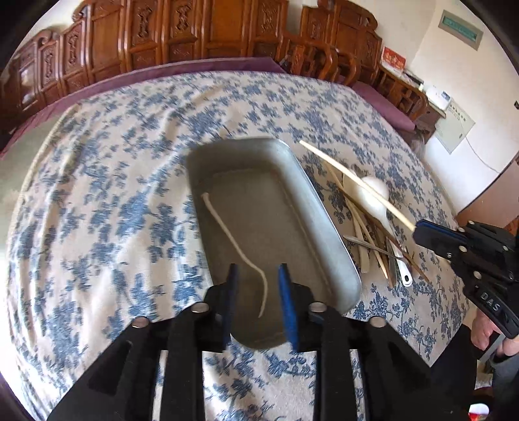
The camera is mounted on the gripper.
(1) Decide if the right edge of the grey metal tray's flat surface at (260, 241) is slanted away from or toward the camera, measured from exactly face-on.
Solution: away from the camera
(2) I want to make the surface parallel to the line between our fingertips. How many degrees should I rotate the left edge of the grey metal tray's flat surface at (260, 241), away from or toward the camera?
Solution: turn it 9 degrees away from the camera
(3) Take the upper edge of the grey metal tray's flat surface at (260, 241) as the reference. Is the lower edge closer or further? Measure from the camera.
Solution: closer
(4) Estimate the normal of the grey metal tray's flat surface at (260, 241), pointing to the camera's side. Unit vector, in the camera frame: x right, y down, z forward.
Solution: x=0.17, y=-0.52, z=-0.84
